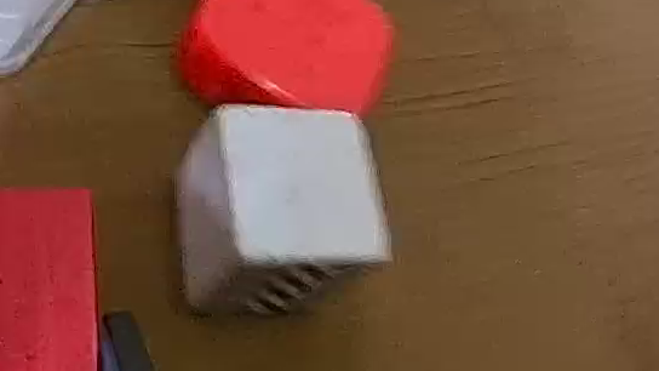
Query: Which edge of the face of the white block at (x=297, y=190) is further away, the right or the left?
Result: The right edge
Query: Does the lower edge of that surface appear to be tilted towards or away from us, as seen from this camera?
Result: Towards us
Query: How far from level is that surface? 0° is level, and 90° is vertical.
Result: 2°
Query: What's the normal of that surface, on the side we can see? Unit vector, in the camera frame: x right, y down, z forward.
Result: (0.42, -0.45, -0.79)
